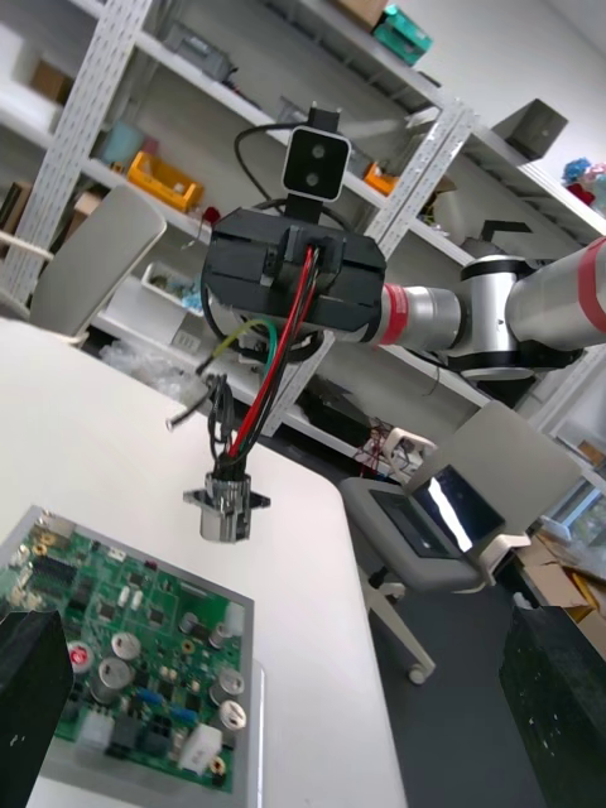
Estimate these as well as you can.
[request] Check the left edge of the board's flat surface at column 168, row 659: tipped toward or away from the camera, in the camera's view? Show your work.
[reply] Normal (right, down, forward): x=0.52, y=-0.80, z=-0.29
Result: toward
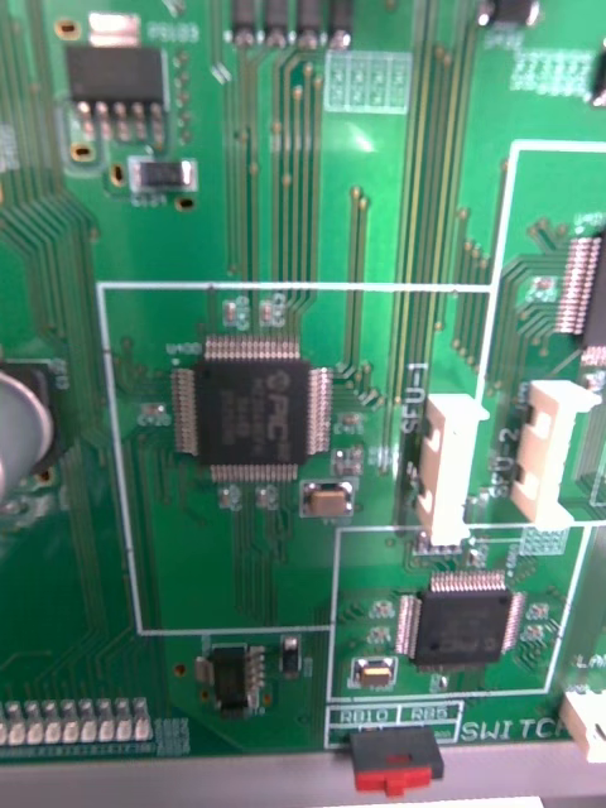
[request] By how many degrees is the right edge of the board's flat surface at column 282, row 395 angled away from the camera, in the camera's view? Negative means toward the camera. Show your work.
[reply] Normal (right, down, forward): x=0.07, y=0.36, z=-0.93
Result: 2
